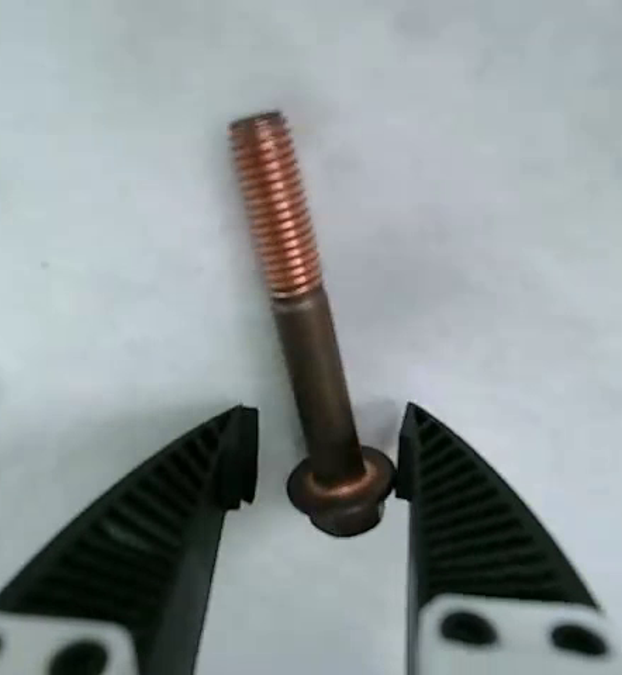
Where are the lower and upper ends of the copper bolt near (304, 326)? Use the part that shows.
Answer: (352, 536) and (255, 114)
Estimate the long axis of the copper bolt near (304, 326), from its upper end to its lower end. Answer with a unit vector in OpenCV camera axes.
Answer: x=0.21, y=0.91, z=0.35
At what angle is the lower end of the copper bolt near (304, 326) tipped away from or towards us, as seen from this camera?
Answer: away by 22°
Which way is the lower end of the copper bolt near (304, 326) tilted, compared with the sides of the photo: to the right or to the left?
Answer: right
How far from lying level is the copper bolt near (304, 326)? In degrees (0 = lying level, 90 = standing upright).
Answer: 5°
